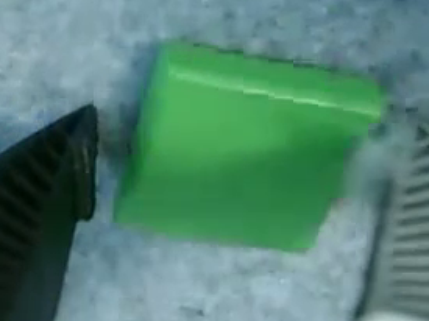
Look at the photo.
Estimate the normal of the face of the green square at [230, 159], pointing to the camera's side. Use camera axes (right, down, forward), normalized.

x=0.09, y=0.68, z=-0.73

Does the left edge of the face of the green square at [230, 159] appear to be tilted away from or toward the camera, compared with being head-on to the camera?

toward the camera

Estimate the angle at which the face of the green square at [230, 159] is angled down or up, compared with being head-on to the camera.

down by 43 deg

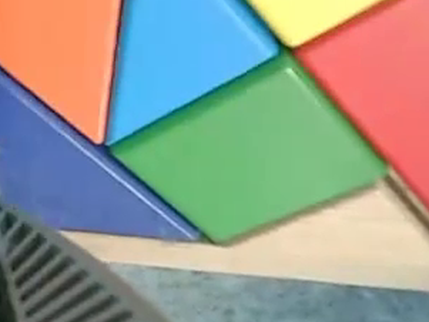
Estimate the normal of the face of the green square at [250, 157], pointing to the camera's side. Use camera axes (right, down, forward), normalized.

x=0.11, y=0.73, z=-0.68

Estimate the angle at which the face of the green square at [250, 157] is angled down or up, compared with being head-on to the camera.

down by 47 deg

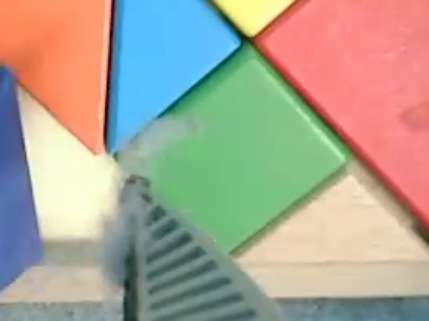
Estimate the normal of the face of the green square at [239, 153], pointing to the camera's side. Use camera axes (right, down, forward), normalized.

x=0.22, y=0.47, z=-0.86

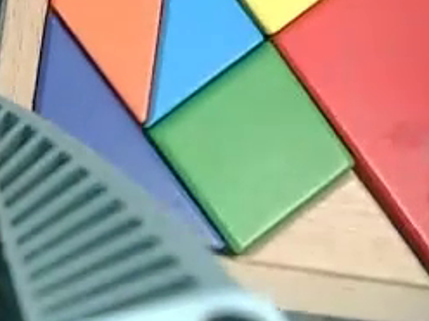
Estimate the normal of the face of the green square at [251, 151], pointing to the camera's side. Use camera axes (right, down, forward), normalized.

x=0.34, y=0.18, z=-0.92

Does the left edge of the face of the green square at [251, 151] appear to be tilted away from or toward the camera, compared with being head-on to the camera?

toward the camera

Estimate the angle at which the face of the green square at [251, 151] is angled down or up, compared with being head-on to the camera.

down by 10 deg

